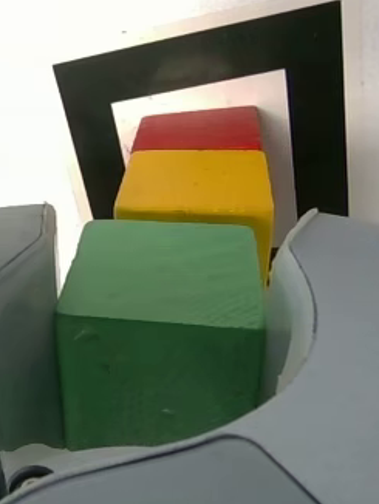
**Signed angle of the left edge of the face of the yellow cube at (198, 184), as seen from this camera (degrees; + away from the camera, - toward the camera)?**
1

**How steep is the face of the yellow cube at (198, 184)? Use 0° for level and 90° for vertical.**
85 degrees

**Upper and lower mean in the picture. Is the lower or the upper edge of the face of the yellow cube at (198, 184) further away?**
The upper edge

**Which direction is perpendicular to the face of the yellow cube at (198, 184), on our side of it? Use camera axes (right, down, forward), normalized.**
[-0.01, -0.81, -0.58]

